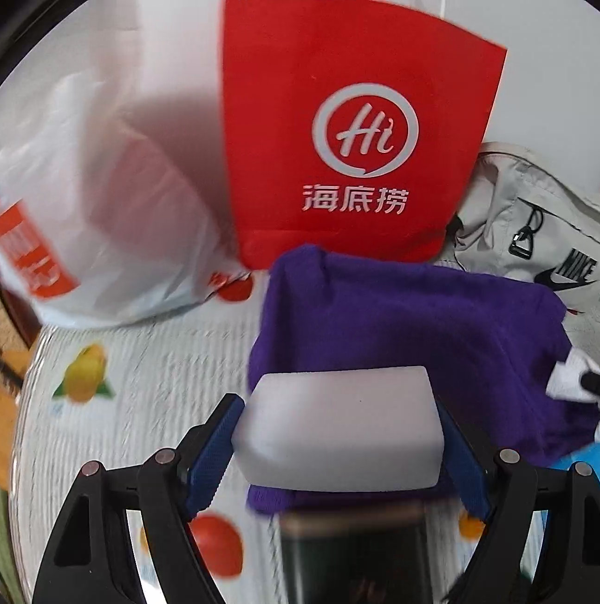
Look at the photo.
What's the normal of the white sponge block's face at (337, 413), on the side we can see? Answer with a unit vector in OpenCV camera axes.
x=-0.12, y=-0.87, z=-0.48
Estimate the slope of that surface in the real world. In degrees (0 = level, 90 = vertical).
24 degrees
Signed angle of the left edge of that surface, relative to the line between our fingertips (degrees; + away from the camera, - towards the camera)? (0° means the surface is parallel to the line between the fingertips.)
4
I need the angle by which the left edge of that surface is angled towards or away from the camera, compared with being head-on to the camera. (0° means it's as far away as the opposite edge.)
4 degrees away
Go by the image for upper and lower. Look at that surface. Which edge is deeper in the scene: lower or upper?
upper
